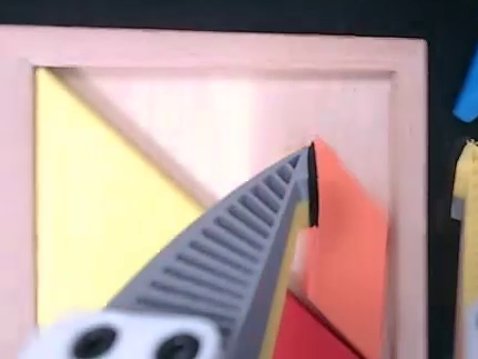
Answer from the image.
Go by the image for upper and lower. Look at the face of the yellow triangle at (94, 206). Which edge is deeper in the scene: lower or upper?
Lower.

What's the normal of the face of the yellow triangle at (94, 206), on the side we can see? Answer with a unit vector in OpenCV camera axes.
x=0.07, y=0.19, z=-0.98

